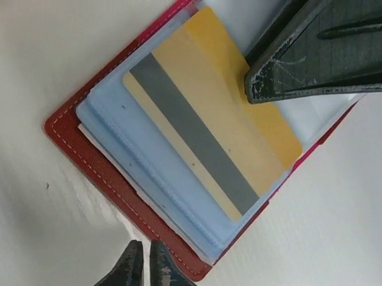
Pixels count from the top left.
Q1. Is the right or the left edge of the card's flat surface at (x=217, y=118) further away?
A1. right

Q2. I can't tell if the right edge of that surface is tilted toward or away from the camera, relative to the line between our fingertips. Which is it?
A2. away

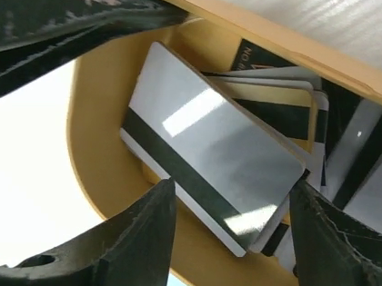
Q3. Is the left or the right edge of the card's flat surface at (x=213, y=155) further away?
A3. left

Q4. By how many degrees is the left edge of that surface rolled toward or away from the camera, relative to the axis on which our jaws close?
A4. away by 27 deg

